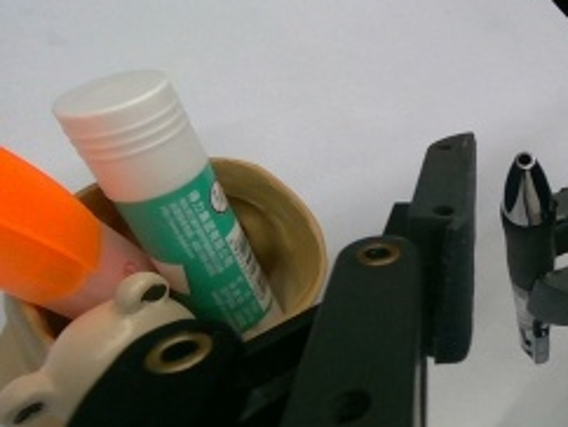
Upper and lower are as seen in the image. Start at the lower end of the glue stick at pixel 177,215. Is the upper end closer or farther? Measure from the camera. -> closer
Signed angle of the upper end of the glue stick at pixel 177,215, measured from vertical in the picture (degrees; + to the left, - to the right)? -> 31
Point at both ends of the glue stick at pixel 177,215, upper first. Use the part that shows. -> 95,79 and 251,337
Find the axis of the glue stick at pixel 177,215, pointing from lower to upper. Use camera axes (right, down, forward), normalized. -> (-0.34, -0.79, -0.51)
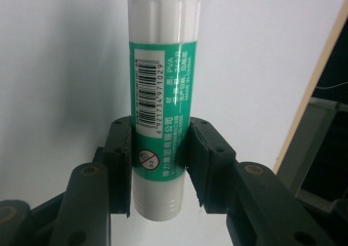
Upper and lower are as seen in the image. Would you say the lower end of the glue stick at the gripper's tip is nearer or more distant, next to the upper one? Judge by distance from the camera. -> more distant
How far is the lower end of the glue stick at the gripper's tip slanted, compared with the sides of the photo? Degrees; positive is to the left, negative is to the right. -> 3
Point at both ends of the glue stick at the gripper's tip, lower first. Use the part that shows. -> 154,220 and 164,0
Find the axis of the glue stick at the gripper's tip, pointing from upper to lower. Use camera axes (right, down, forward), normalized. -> (-0.07, 0.94, 0.32)
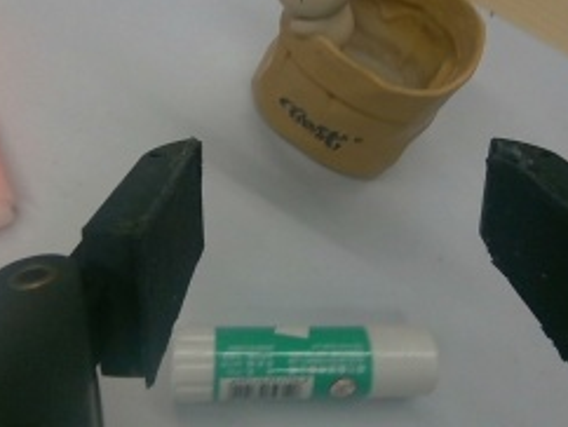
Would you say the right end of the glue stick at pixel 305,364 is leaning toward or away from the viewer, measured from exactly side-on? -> away from the viewer
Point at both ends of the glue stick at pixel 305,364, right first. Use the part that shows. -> 439,360 and 171,367
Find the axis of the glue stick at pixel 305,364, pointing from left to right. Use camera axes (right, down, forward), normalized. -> (0.99, 0.03, 0.15)
